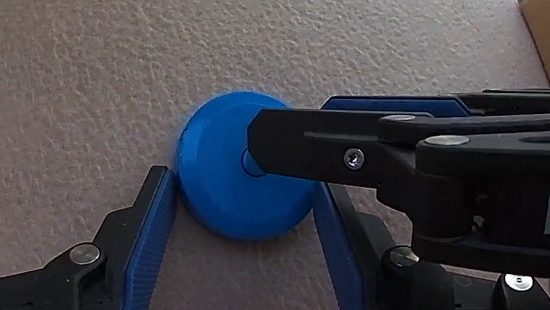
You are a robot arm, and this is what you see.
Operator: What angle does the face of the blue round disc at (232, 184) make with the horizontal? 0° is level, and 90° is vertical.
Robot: 4 deg
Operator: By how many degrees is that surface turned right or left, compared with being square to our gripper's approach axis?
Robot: Right by 17 deg
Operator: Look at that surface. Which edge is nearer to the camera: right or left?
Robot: Left
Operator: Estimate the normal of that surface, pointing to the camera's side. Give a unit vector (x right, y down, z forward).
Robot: (0.32, -0.19, -0.93)
